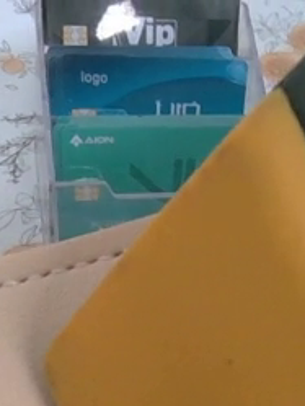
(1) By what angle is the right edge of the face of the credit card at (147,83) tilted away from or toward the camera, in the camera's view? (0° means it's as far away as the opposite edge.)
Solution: Away from the camera by 12°
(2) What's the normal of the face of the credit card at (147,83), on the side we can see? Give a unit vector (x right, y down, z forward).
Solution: (0.21, 0.09, -0.97)
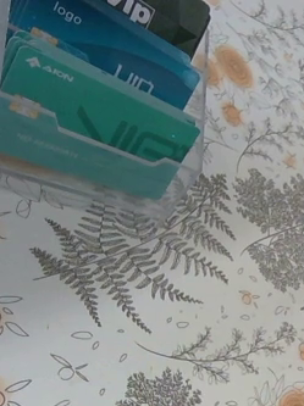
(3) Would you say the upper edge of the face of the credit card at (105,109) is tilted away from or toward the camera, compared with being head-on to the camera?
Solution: Toward the camera
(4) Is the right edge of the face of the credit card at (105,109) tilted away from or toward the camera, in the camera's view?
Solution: Away from the camera
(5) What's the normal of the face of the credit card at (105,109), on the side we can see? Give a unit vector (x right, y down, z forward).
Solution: (0.30, 0.52, -0.80)
